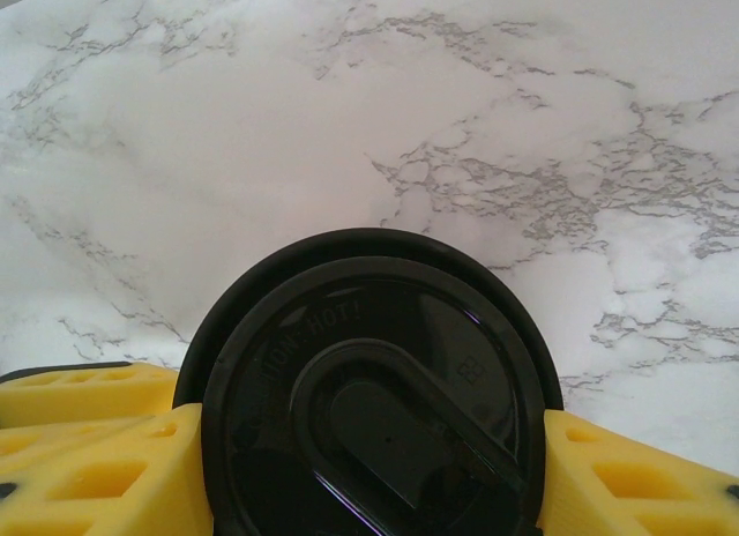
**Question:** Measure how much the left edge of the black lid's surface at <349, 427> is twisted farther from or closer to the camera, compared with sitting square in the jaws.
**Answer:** Closer to the camera by 2 degrees.

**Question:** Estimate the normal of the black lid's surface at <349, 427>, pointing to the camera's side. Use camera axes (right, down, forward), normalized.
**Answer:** [0.03, -0.19, -0.98]

